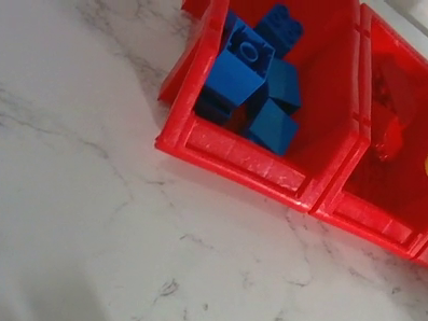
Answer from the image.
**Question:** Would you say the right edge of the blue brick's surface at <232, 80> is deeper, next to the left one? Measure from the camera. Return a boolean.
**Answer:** false

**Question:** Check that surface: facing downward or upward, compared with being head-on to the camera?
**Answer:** down

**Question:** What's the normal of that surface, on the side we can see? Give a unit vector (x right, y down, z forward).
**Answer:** (-0.20, 0.79, -0.58)

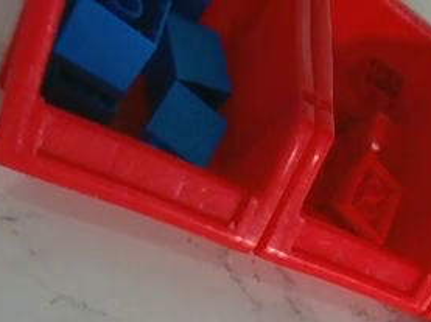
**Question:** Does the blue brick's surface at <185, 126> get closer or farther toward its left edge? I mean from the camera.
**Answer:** closer

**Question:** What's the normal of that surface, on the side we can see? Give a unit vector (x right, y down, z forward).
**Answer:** (0.48, -0.50, -0.72)

